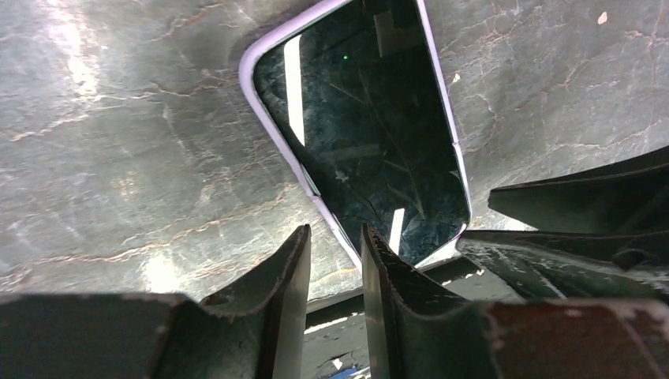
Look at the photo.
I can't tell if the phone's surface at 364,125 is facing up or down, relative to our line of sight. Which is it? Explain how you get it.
Normal (right, down, forward): [0.34, 0.45, -0.83]
Result: down
